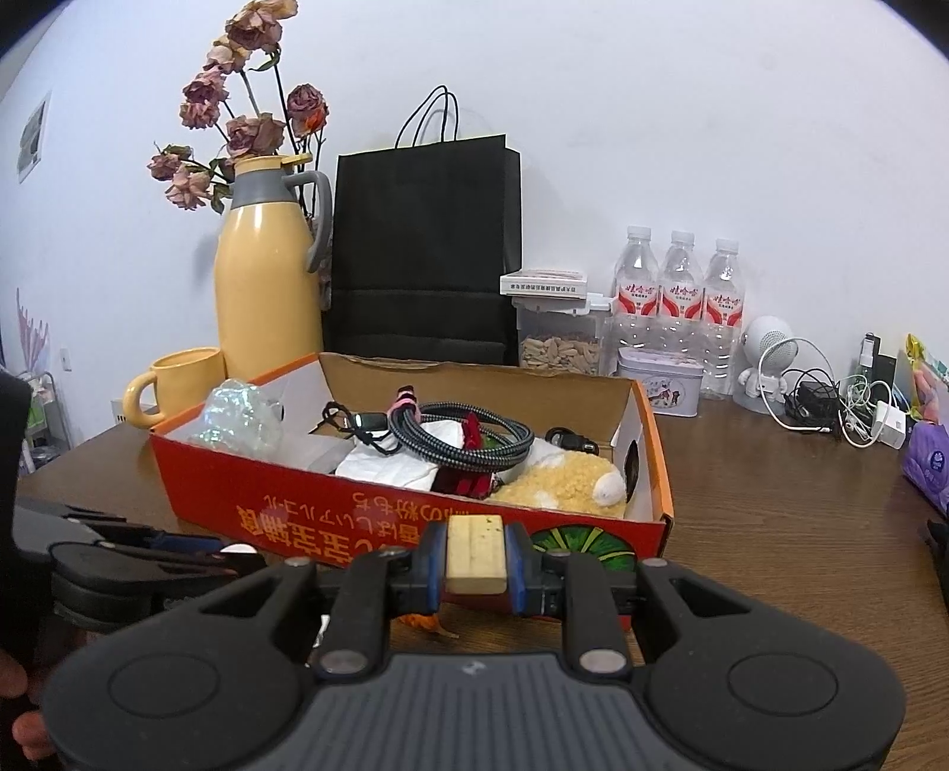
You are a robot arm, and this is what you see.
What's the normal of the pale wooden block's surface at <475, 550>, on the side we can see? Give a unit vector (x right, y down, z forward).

(-0.04, -0.89, -0.45)

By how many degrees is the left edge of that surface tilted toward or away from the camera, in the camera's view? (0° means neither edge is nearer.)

Away from the camera by 3°

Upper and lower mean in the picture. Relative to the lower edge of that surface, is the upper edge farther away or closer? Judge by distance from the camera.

Farther away

